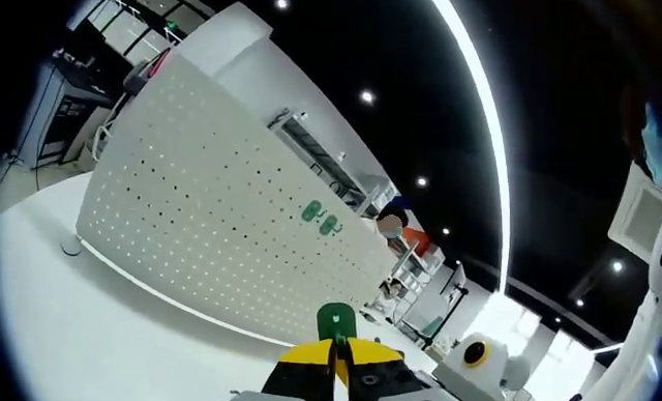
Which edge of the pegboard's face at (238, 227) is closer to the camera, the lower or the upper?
The upper edge
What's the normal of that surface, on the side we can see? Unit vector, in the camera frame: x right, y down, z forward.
x=0.47, y=0.23, z=-0.85
